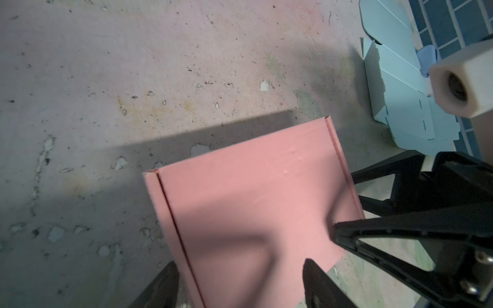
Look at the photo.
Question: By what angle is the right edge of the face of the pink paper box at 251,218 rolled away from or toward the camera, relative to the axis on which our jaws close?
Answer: Away by 25°

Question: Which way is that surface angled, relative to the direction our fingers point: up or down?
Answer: Up

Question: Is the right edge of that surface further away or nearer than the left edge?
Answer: Further away

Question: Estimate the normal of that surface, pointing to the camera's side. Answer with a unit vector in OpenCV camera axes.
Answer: [0.47, -0.24, -0.85]

